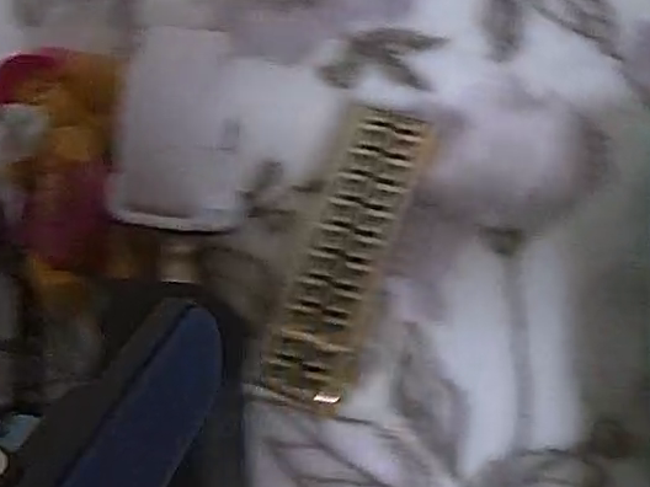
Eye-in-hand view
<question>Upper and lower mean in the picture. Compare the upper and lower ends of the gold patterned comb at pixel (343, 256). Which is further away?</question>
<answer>the upper end</answer>
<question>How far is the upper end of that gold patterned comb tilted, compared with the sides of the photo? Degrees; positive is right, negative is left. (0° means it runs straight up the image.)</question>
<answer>18</answer>
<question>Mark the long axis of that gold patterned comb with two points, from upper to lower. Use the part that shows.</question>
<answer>(394, 108) and (295, 404)</answer>
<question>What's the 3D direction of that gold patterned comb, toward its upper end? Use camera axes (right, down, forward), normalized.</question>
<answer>(0.33, -0.93, 0.19)</answer>
